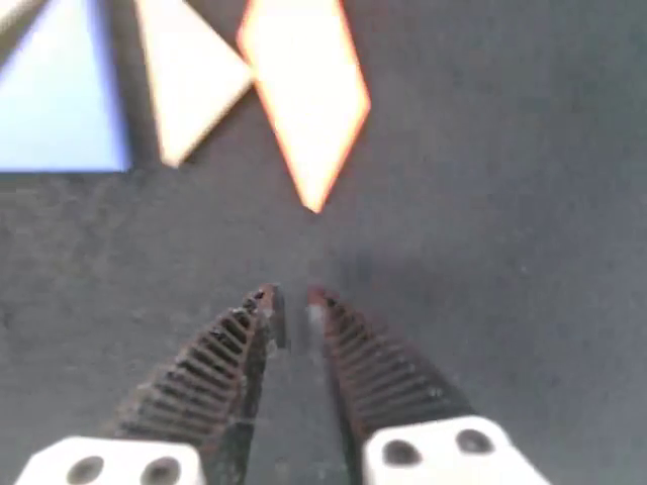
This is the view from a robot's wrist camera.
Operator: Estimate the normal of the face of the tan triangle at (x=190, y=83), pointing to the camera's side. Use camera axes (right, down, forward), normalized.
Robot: x=0.09, y=0.33, z=-0.94
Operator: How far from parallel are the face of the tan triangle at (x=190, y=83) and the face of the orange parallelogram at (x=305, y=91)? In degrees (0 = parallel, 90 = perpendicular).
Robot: 2 deg
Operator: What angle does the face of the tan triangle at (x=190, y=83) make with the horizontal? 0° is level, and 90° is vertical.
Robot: 5 deg
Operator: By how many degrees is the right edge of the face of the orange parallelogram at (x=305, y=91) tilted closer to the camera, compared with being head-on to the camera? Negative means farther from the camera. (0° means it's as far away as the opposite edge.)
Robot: -5
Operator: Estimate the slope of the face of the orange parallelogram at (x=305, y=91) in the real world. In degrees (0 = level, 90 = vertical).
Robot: 3 deg
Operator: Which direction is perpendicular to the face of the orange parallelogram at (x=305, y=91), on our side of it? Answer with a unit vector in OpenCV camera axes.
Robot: x=0.12, y=0.34, z=-0.93
